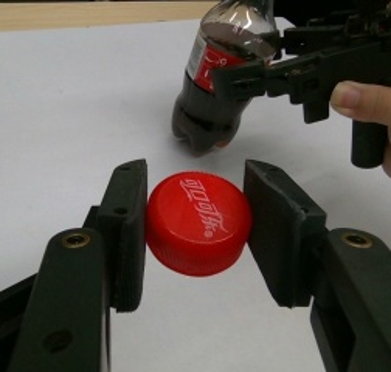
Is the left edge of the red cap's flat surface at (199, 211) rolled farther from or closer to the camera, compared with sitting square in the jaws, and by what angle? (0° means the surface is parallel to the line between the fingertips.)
Closer by 5 deg.
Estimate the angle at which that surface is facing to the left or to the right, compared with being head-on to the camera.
Right by 11 deg.
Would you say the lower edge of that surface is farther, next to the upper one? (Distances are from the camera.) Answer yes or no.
No.
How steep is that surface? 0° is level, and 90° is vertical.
12 deg.
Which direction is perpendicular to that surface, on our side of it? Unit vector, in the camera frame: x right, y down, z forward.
(0.15, -0.66, -0.74)
